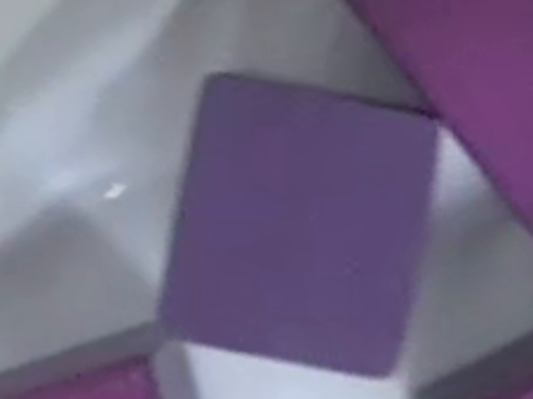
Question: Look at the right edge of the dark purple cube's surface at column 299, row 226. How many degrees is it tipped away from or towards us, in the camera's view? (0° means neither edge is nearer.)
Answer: towards us by 3°

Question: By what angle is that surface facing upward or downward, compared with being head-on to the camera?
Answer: downward by 7°

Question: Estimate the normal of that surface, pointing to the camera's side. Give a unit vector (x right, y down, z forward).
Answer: (-0.08, 0.11, -0.99)

